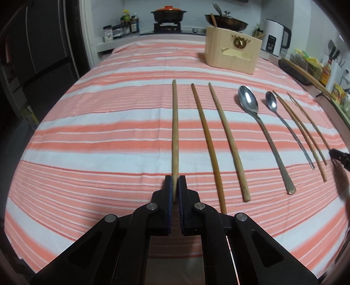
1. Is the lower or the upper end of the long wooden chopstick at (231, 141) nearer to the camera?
The lower end.
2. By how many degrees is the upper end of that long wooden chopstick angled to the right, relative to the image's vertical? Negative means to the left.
-18
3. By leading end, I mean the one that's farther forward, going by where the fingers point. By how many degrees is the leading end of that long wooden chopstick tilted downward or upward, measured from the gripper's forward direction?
37 deg upward.
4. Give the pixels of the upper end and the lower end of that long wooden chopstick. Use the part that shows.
(208, 83) and (246, 201)
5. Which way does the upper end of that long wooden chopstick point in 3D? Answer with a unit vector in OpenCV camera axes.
(-0.01, -0.78, 0.63)
